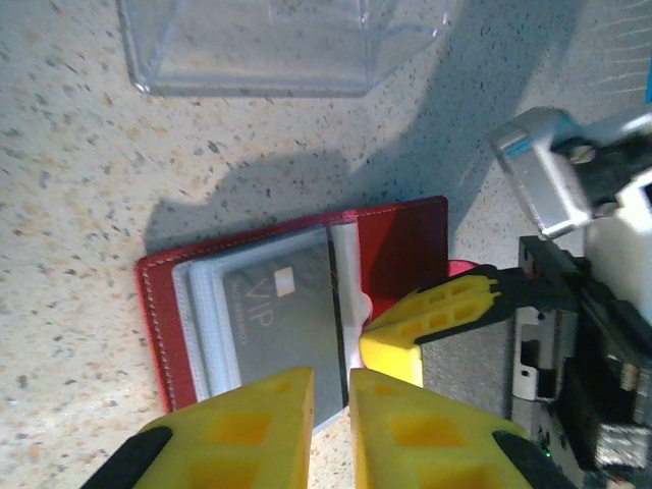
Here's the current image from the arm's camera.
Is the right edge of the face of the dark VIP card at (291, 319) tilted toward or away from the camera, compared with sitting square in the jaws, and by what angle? away from the camera by 43 degrees
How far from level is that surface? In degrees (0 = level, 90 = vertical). 3 degrees
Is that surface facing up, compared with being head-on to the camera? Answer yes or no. no
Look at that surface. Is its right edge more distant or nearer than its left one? more distant
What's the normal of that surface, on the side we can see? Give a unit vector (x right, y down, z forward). (0.67, 0.13, -0.73)
